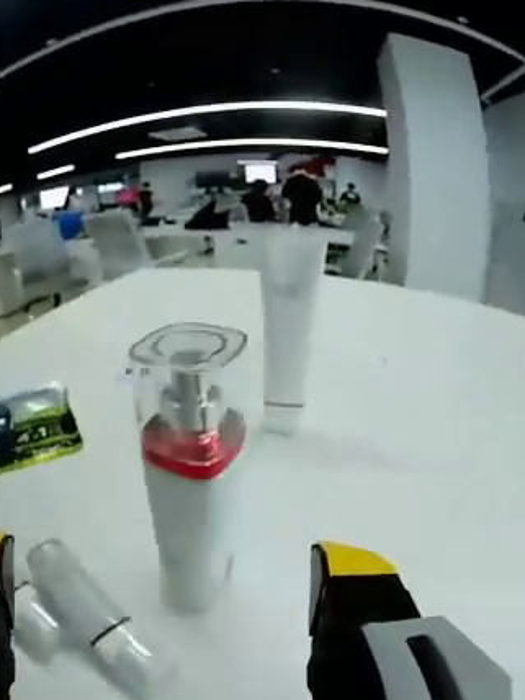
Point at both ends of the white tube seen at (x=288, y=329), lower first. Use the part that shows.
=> (x=280, y=432) and (x=289, y=227)
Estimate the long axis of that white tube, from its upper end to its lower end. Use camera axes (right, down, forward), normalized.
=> (-0.04, 0.93, 0.36)
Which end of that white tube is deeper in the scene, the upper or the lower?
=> lower
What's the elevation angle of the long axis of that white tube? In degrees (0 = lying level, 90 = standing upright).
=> 87°
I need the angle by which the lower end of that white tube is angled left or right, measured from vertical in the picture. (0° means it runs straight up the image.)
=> 3° left
